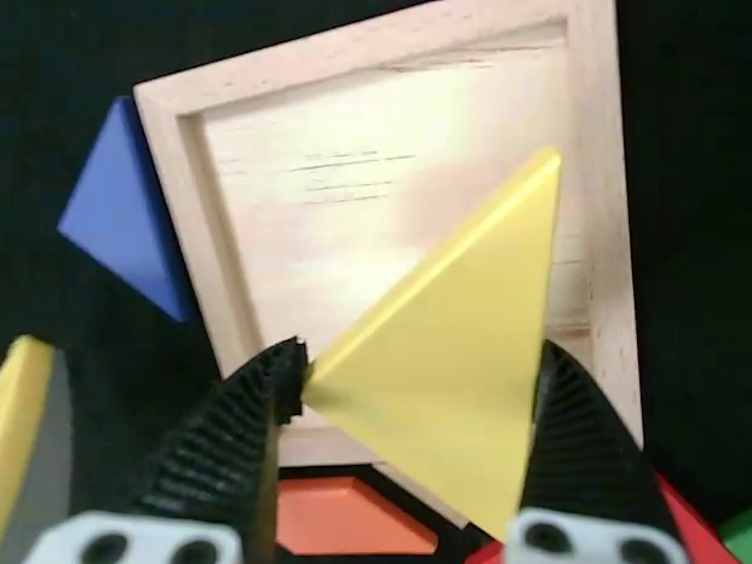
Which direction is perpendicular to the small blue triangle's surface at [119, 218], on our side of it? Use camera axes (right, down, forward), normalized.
(-0.25, 0.30, -0.92)
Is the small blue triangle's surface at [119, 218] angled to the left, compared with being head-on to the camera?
yes
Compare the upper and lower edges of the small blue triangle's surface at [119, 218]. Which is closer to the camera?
upper
